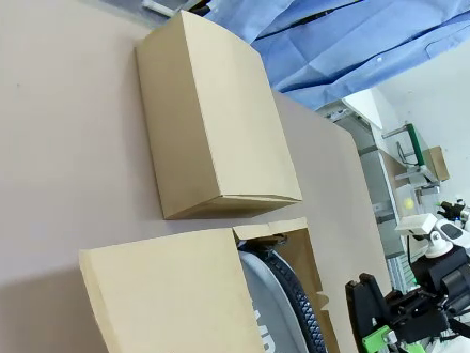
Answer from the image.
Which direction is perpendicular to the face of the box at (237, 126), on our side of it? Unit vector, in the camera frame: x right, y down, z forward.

[0.77, -0.32, -0.55]

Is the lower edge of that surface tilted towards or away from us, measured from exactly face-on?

towards us

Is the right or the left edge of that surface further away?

the right edge

